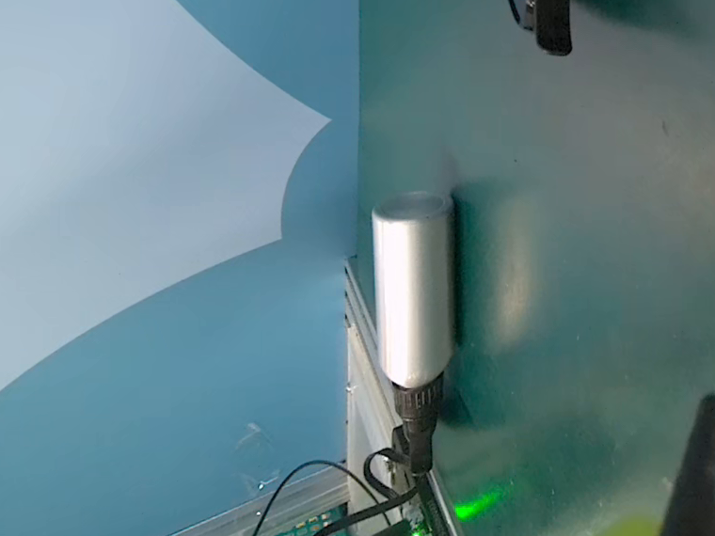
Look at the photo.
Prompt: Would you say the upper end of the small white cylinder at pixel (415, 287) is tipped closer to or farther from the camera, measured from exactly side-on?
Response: Closer

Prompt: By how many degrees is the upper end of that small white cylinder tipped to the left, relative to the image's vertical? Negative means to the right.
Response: -1

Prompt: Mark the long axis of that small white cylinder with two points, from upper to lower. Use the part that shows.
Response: (416, 192) and (413, 388)

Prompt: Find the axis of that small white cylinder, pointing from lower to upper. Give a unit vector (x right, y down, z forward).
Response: (-0.06, -0.88, -0.47)

